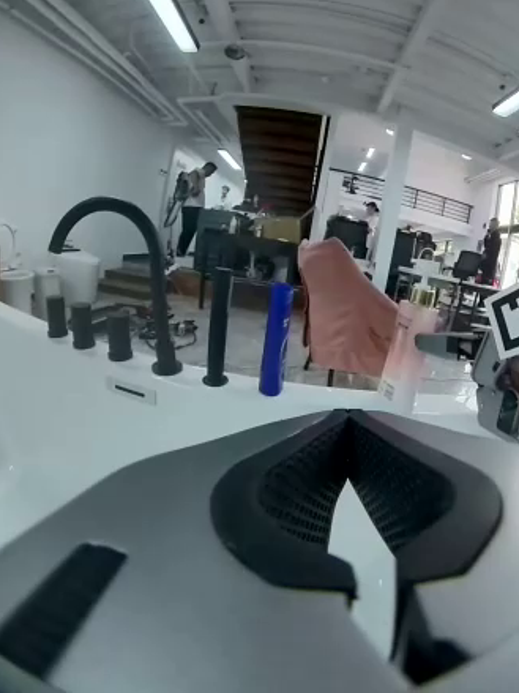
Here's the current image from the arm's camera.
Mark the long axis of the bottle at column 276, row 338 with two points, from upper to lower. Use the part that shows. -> column 284, row 283 and column 270, row 395
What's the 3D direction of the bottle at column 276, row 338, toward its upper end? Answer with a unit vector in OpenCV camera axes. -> (0.09, -0.92, -0.38)
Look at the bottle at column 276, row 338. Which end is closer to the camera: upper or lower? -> The upper end
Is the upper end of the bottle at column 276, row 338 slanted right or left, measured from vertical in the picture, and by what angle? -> 7 degrees right
